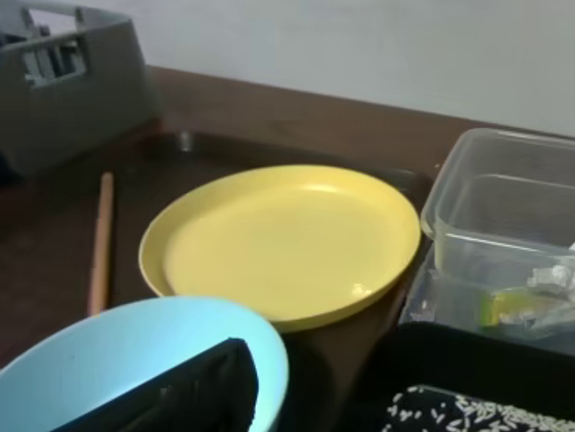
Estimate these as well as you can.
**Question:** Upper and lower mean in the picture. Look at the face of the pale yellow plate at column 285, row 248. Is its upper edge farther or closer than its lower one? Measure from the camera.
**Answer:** Farther.

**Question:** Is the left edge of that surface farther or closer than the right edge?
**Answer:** Farther.

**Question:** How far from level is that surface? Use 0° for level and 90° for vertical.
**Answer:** 2°.

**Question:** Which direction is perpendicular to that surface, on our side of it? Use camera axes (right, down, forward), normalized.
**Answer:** (-0.11, -0.82, -0.56)

